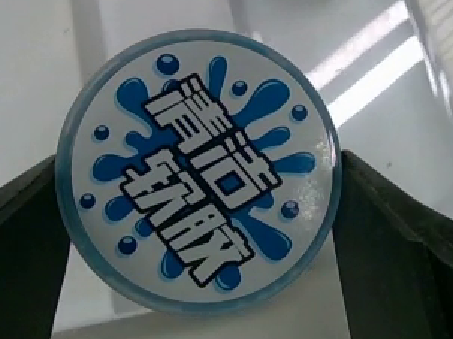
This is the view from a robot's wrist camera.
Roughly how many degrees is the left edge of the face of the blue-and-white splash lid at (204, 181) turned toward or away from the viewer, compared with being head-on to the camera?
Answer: 0 deg
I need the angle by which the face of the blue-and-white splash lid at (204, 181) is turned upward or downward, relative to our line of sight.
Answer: down by 2 deg
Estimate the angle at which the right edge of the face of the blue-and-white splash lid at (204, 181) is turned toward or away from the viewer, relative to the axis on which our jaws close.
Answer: away by 3 deg
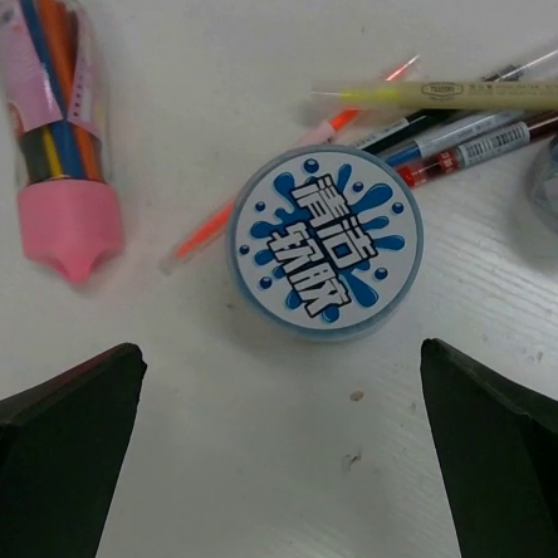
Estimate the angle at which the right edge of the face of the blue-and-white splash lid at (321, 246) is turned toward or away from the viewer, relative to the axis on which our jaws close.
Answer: toward by 7 deg
